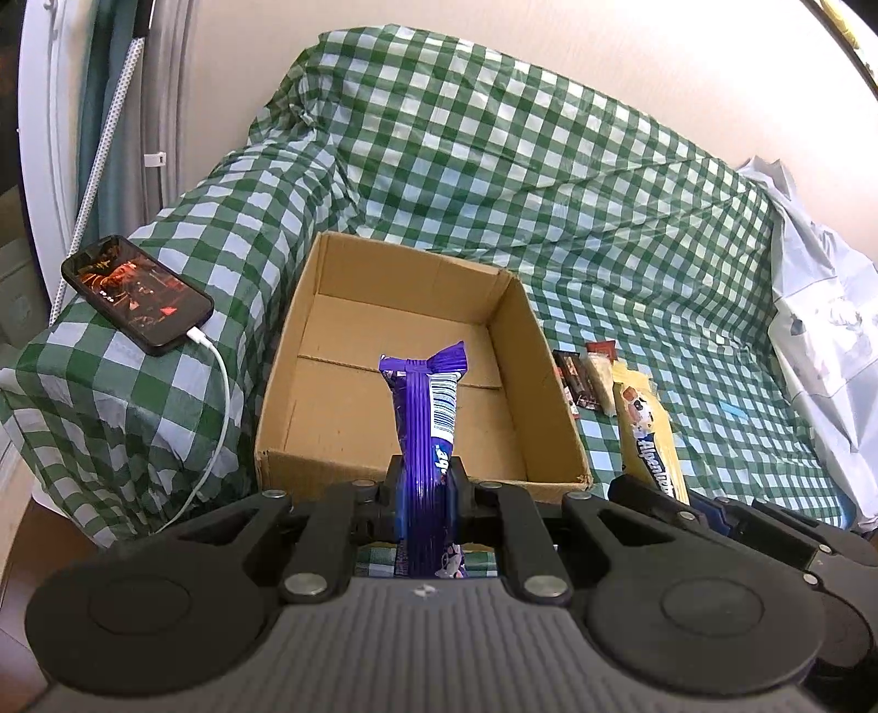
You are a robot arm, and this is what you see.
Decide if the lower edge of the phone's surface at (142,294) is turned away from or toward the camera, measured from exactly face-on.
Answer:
toward
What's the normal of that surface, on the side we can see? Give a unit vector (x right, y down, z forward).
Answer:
[0.43, -0.67, -0.60]
